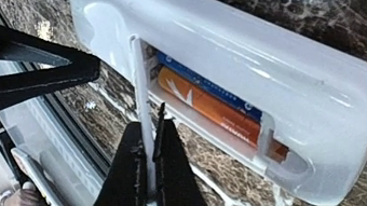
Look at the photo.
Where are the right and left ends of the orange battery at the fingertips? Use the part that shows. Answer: (x=260, y=138) and (x=158, y=72)
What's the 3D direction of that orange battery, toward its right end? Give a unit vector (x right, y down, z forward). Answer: [0.74, 0.52, -0.43]
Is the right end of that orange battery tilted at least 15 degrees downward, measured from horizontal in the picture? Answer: yes
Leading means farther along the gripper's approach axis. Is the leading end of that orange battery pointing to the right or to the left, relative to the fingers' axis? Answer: to the left
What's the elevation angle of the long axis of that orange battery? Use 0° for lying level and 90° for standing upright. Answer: 1 degree
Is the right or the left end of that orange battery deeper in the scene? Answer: the left end
